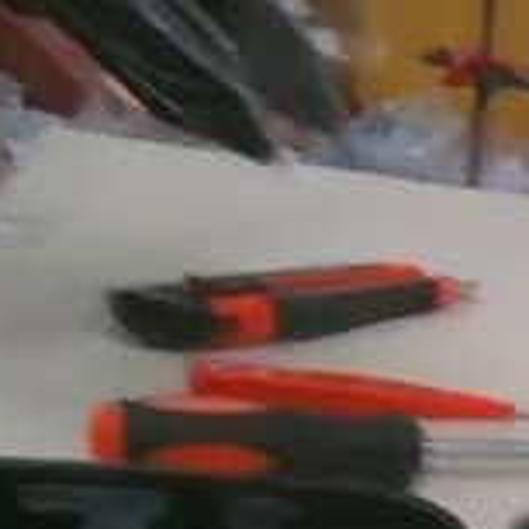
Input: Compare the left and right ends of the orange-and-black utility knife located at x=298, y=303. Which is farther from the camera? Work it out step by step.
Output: Ends: left x=114, y=325; right x=471, y=283
Axis, right to left (right, down, forward): x=-0.83, y=0.11, z=-0.55
Result: the right end
